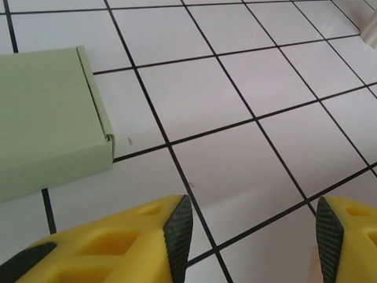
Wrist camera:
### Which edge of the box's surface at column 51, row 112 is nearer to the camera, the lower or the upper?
Lower.

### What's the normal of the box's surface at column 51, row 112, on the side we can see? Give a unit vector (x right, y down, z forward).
(0.17, -0.52, -0.83)

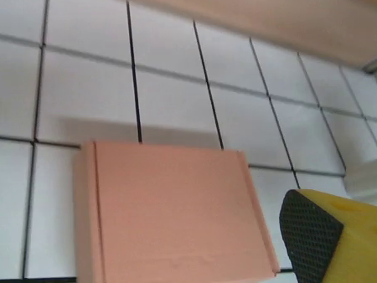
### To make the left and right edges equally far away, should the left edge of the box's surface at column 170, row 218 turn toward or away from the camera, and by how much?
Turn it 32° away from the camera.

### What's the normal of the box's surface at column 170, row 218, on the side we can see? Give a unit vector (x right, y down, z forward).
(0.55, -0.39, -0.74)

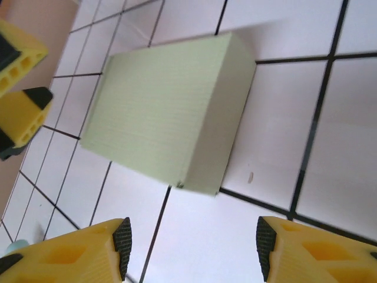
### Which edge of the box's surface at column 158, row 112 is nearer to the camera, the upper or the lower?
Lower.

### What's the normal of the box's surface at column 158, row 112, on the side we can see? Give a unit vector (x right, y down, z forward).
(-0.61, -0.26, -0.75)

